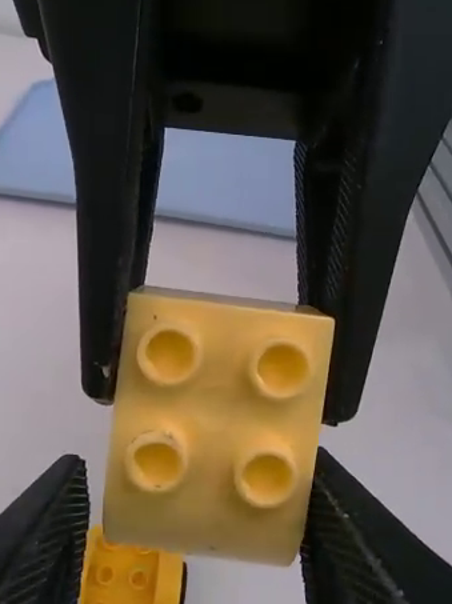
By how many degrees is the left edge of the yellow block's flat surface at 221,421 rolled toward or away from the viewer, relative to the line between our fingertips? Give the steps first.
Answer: Normal (right, down, forward): [0.03, 0.09, -1.00]
Line between the fingertips: [1.00, -0.01, 0.06]
Result: 2° away from the viewer
